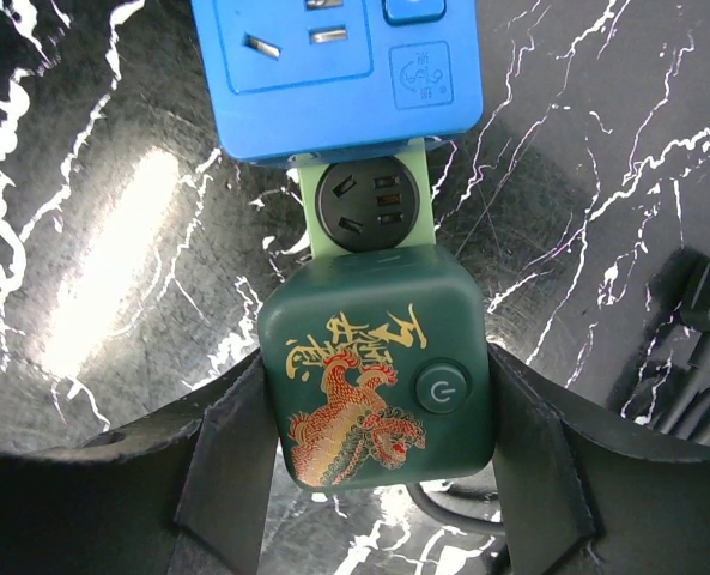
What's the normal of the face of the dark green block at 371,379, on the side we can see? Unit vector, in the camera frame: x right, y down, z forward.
[-0.05, 0.10, -0.99]
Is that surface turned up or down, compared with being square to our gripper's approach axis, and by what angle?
43 deg up
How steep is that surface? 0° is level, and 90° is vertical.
9 deg
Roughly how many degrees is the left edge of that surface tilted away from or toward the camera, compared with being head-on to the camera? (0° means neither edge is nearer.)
1 deg away
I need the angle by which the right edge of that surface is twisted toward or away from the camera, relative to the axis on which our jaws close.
1 deg away
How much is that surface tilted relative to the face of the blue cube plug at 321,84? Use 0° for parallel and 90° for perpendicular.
6 deg
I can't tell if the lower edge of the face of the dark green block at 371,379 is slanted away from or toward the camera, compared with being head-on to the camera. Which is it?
Away
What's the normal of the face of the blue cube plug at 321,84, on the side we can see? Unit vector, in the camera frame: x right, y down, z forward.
[-0.04, 0.20, -0.98]
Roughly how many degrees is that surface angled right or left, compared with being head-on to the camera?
6 deg left
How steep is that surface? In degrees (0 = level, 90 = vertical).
5 deg
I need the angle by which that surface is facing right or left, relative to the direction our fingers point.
2 deg right
